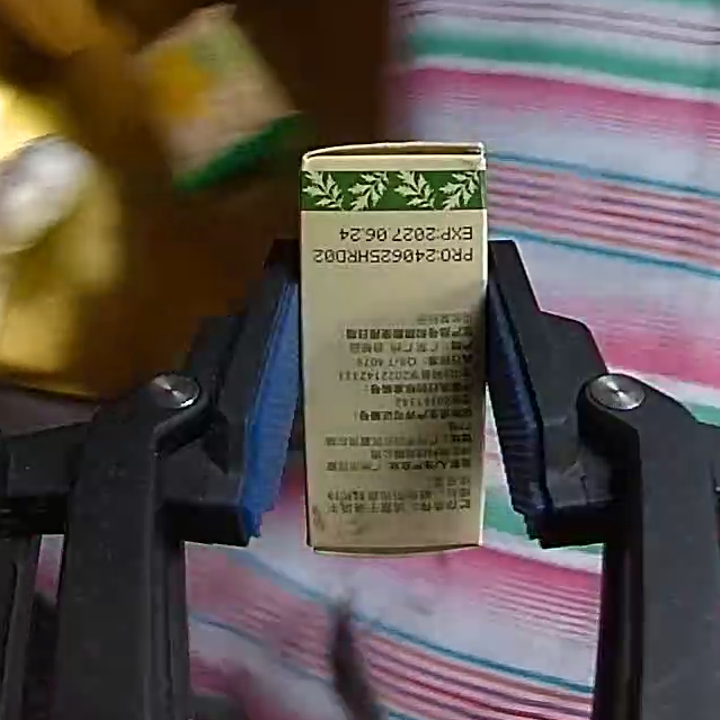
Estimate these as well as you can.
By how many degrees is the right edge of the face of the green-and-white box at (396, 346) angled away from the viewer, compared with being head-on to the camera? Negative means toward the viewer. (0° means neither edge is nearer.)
3

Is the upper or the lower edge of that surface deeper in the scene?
Lower.

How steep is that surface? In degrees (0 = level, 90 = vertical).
32°.

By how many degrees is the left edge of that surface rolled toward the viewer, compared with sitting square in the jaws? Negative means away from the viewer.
3

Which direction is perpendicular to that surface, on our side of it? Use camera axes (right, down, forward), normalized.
[0.01, 0.20, -0.98]

